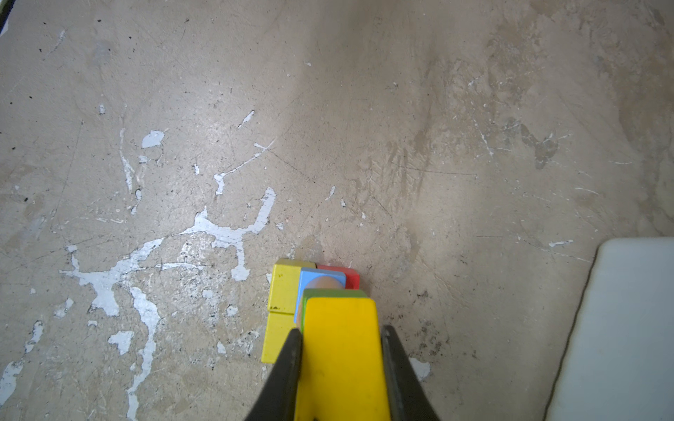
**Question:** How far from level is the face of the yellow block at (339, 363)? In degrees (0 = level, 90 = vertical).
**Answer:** 39 deg

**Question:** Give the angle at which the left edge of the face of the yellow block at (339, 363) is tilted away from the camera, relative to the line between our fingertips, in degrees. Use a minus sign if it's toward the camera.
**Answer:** 0

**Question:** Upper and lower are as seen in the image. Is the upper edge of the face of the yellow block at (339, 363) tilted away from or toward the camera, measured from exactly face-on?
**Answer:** away from the camera

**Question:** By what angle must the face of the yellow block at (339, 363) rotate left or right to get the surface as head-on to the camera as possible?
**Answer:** turn it left by 1 deg

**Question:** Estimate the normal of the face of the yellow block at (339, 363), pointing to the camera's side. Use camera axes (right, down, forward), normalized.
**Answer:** [0.00, -0.67, -0.74]

